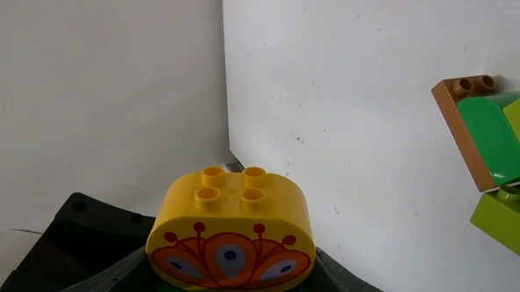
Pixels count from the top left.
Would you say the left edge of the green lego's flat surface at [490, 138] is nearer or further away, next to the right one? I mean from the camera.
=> further away
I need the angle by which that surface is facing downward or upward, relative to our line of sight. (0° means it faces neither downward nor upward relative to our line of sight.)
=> downward by 7 deg
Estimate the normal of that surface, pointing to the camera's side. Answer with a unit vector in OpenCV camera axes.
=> [-0.92, 0.14, -0.36]
